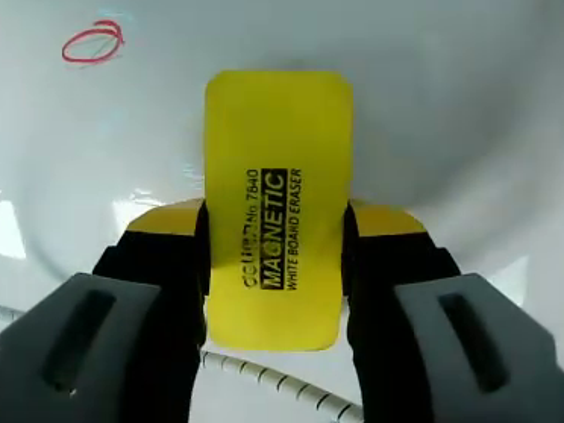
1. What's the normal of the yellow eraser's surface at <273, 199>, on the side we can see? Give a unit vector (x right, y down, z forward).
[0.03, 0.23, -0.97]
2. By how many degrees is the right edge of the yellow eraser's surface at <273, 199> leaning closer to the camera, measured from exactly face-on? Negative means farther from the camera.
0
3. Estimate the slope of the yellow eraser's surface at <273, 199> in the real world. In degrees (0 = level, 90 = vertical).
5 degrees
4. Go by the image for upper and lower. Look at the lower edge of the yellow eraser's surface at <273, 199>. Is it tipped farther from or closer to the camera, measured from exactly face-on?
farther from the camera
